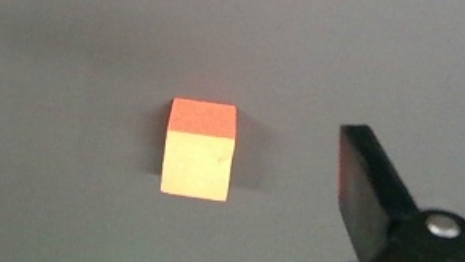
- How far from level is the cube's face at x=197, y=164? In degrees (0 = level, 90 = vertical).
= 2°
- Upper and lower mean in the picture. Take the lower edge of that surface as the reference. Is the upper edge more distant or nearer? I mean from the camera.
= nearer
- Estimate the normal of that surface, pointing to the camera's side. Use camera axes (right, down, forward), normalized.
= x=0.01, y=0.51, z=-0.86
